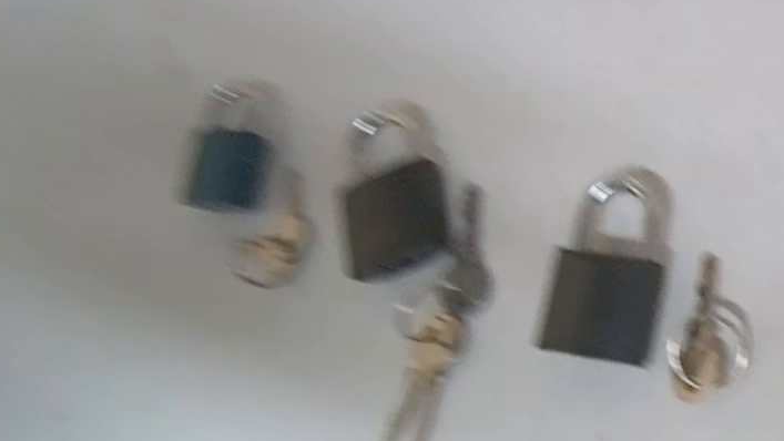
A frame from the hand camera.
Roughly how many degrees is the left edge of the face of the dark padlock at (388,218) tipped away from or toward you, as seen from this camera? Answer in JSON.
{"direction": "away", "degrees": 42}

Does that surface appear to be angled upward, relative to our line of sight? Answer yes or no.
Yes.

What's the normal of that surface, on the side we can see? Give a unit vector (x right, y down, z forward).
x=-0.64, y=-0.24, z=-0.73

